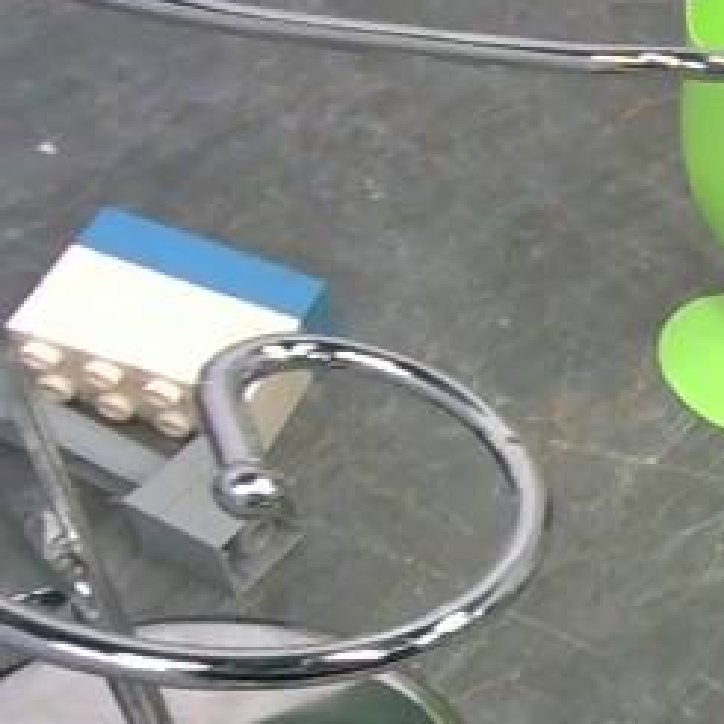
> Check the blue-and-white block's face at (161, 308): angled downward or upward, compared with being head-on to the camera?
upward
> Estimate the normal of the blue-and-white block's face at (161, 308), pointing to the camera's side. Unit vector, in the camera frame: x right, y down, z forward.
[-0.05, -0.60, -0.80]
